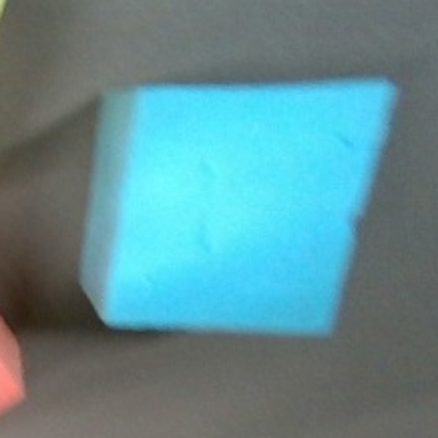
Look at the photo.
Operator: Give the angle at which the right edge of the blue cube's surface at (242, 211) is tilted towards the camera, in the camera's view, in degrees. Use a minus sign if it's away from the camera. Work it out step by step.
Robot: Normal (right, down, forward): (0.26, 0.13, -0.96)
Result: -16
